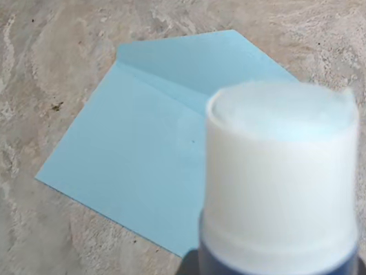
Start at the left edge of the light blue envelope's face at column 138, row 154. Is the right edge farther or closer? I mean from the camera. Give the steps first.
Normal (right, down, forward): (-0.27, -0.43, -0.86)
Result: closer
